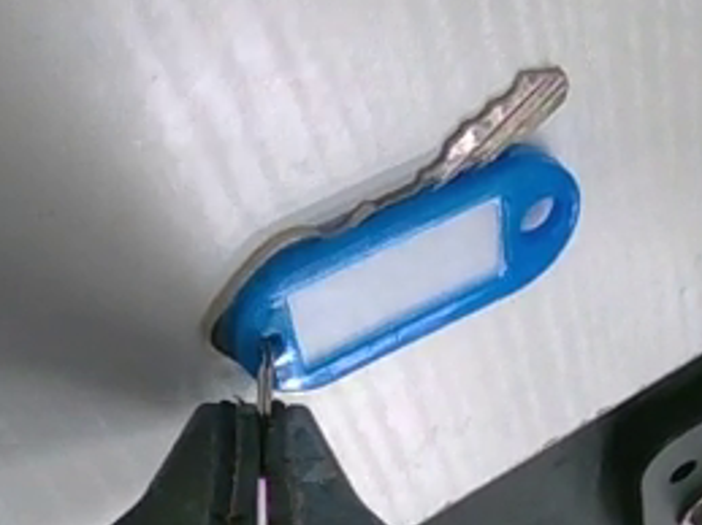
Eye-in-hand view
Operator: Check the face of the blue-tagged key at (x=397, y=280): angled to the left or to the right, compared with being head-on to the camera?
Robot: To the right.
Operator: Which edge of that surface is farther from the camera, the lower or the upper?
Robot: The lower edge.
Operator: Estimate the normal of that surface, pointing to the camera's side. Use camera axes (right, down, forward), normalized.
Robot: (0.47, 0.62, -0.62)
